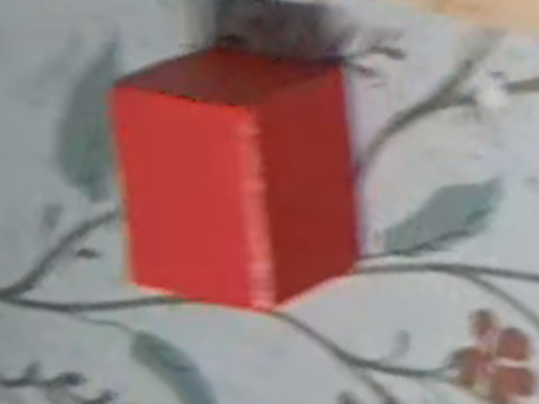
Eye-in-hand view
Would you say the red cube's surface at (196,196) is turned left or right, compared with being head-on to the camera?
left

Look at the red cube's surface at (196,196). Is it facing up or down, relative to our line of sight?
down

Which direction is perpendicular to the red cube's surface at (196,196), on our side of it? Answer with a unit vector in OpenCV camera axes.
[-0.78, 0.34, -0.53]

